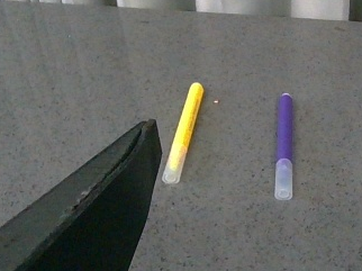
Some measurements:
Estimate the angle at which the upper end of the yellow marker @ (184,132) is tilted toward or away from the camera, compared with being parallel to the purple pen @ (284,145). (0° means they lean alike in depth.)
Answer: toward by 3°
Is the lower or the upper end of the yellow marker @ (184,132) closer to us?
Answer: lower
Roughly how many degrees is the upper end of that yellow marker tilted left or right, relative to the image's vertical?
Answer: right by 16°
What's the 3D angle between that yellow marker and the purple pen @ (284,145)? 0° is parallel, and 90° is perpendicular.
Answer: 3°
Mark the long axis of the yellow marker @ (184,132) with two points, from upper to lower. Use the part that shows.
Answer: (198,82) and (169,183)
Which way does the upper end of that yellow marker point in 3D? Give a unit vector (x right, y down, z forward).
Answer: [0.20, -0.72, 0.66]
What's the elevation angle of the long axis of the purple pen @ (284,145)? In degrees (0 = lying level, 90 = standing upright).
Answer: 2°
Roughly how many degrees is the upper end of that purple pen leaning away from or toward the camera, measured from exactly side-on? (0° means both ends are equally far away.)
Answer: away by 45°
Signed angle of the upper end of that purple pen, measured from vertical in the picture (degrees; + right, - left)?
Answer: 1
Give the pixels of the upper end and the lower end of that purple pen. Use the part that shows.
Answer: (285,93) and (283,199)
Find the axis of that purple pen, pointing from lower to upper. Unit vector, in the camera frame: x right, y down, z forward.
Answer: [0.19, -0.69, 0.70]
